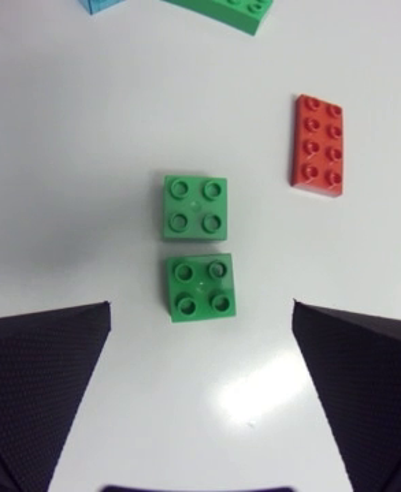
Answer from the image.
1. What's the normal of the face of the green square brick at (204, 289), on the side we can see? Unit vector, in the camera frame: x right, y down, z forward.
[0.11, -0.10, -0.99]
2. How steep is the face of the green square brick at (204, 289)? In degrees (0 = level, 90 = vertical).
1°.
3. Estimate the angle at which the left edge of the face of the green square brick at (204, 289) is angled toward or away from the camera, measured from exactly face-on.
7° toward the camera.
